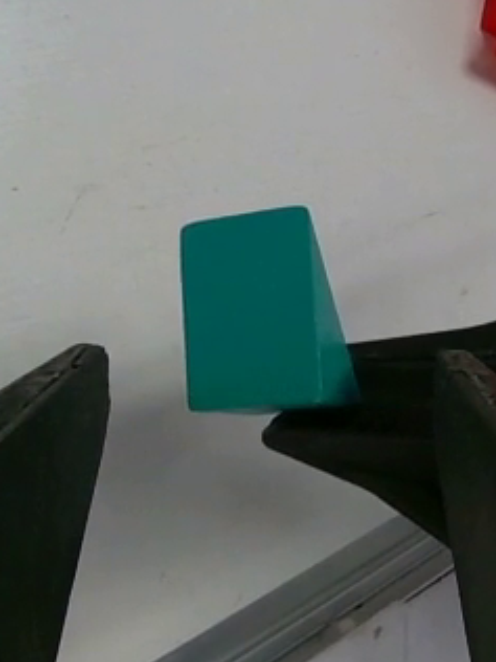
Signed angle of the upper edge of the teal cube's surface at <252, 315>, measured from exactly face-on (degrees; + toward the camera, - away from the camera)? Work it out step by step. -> Normal (right, down, forward): x=-0.33, y=-0.02, z=-0.94
Result: -2
